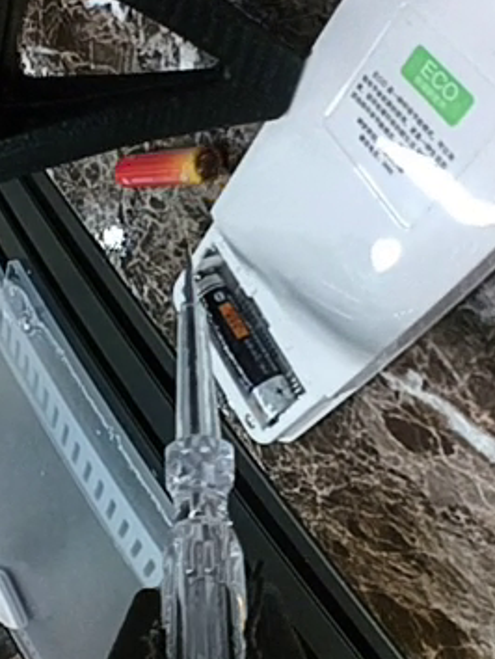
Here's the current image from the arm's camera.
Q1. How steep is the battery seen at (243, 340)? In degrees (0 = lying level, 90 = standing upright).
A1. 3 degrees.

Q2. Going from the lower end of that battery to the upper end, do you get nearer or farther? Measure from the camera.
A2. Farther.

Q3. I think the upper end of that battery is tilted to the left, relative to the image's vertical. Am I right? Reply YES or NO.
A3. YES

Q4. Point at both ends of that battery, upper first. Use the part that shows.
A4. (201, 263) and (284, 417)

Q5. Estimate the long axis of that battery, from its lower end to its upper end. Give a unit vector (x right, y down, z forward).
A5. [-0.46, -0.86, 0.23]

